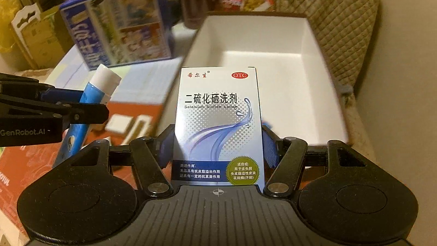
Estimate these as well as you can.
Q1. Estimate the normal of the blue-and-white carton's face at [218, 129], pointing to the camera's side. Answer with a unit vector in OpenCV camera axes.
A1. x=-0.02, y=-0.32, z=-0.95

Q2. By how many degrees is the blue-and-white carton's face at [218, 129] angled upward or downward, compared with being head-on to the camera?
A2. 17 degrees up

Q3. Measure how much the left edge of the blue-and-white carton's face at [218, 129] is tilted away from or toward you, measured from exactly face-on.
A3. 1 degree away

